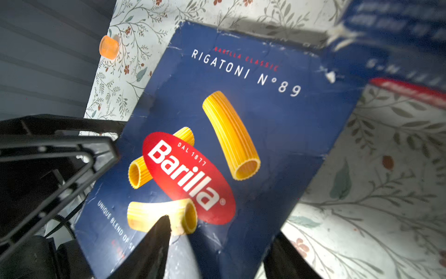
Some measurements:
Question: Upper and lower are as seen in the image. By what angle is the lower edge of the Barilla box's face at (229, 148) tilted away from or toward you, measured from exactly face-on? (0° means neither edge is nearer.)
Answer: toward by 12 deg

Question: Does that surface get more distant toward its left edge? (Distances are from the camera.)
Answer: yes

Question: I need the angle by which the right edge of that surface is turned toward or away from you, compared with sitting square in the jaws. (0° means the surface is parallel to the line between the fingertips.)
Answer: toward by 24 deg

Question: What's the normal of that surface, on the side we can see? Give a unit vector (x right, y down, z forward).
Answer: [-0.37, -0.25, -0.89]

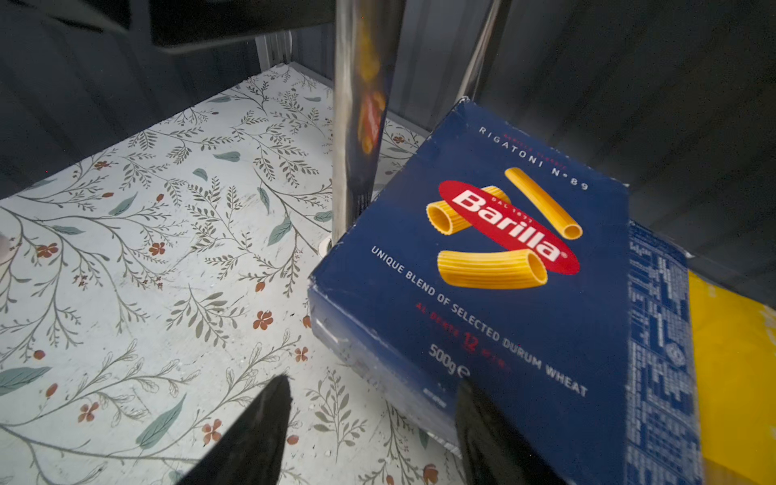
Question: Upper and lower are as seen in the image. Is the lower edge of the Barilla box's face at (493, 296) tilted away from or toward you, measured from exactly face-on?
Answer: toward

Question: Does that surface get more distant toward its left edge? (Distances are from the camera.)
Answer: no

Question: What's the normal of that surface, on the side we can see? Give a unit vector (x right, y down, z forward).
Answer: [0.22, -0.51, -0.83]

